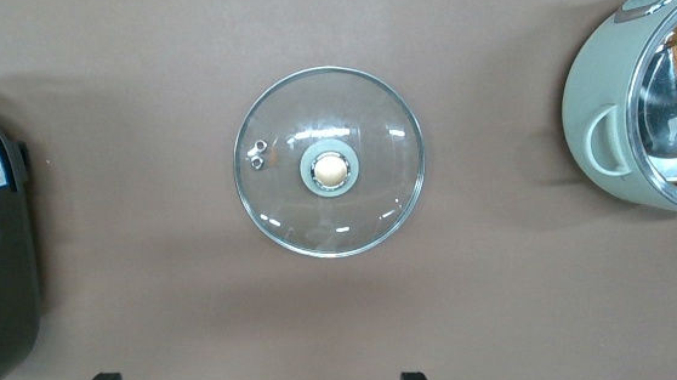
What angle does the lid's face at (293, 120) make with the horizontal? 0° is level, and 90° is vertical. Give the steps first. Normal (right, down, forward): (0.09, 0.14, -0.99)
Up: (0.09, 0.14, -0.99)
Result: 0°
